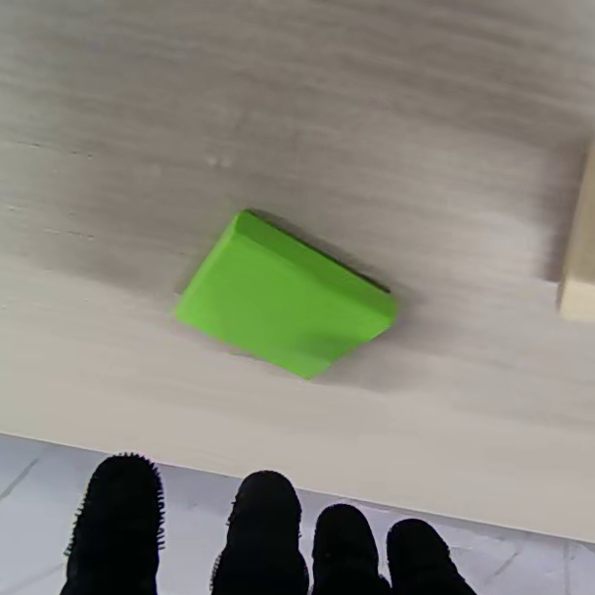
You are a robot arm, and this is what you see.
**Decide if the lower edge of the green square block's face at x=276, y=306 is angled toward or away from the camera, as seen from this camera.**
Away

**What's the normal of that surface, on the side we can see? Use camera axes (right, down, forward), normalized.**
[-0.22, 0.76, -0.61]

